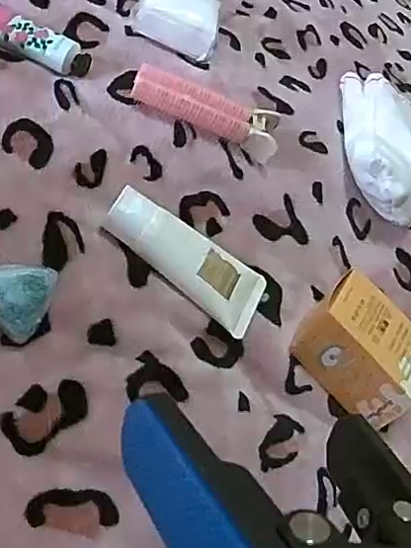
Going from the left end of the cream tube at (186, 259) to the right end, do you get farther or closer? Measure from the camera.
Farther
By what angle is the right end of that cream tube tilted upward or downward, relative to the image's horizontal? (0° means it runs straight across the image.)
Down by 39°
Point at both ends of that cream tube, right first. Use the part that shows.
(257, 318) and (113, 202)
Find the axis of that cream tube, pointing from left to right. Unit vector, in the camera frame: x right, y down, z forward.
x=0.77, y=0.60, z=0.22
